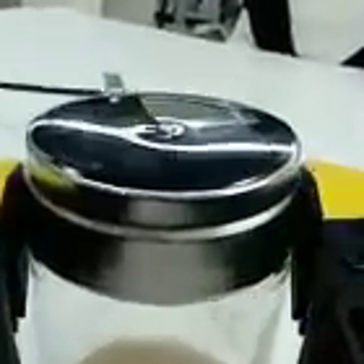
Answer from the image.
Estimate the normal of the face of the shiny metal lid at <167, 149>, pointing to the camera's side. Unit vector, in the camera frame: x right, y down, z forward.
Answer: [0.10, -0.83, -0.55]
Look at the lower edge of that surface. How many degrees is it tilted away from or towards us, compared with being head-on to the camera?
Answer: 60 degrees towards
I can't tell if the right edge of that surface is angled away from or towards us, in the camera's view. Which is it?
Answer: away
